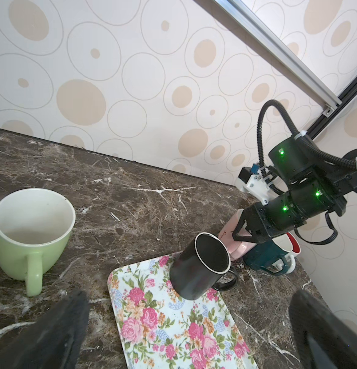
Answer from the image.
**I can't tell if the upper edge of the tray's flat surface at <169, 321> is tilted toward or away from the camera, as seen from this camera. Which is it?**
Away.

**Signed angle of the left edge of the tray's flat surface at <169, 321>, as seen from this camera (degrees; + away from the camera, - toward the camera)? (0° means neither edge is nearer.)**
-28

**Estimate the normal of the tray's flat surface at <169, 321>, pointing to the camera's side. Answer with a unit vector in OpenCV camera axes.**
[0.48, -0.70, -0.53]

